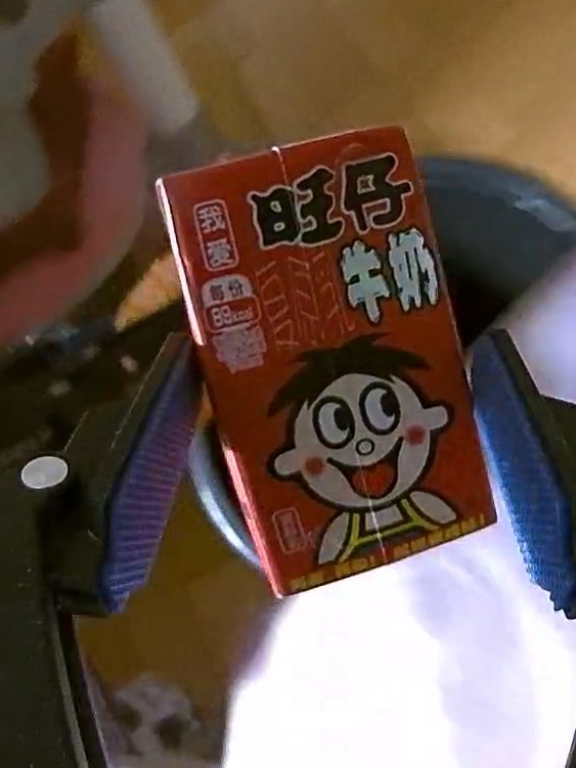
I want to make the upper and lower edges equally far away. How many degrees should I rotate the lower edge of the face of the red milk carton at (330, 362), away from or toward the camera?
turn it toward the camera by 3°

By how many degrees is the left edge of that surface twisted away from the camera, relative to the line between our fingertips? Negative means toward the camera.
-10

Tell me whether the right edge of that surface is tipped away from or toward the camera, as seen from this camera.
away

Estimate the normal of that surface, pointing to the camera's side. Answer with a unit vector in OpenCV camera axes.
[0.11, 0.09, -0.99]

